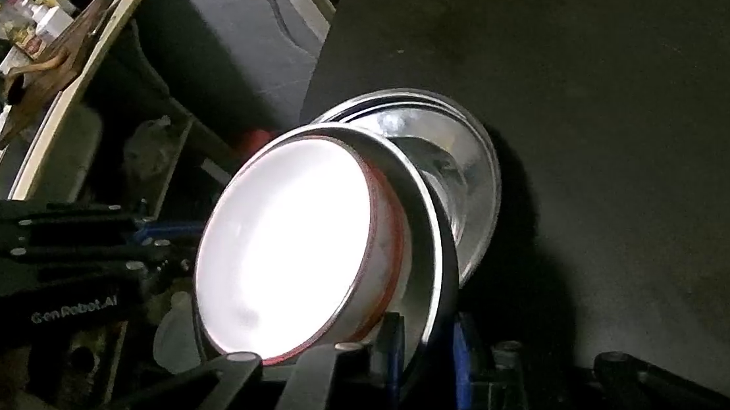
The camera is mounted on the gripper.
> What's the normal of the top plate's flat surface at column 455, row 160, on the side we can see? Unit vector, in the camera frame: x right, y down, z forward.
[-0.65, -0.33, -0.69]
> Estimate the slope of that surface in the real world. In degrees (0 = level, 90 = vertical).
13°
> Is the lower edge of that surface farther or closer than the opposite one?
closer
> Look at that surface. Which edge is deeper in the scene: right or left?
the left edge
